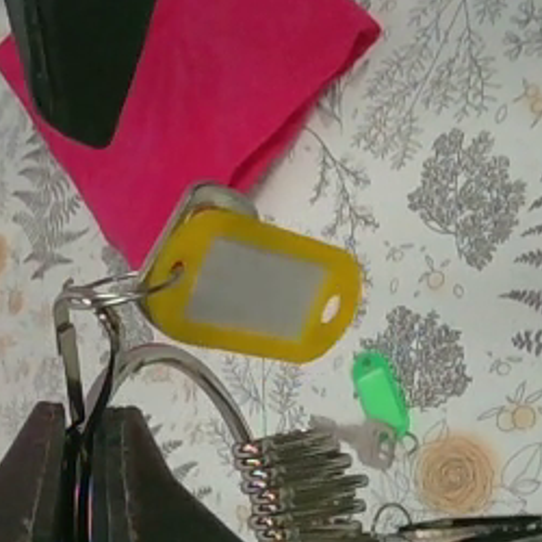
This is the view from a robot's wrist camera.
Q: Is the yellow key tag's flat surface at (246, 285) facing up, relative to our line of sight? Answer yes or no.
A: No
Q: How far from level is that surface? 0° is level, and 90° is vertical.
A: 82°
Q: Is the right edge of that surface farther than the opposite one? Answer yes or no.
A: Yes
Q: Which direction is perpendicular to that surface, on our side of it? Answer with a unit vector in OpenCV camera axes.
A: [0.63, 0.31, -0.71]
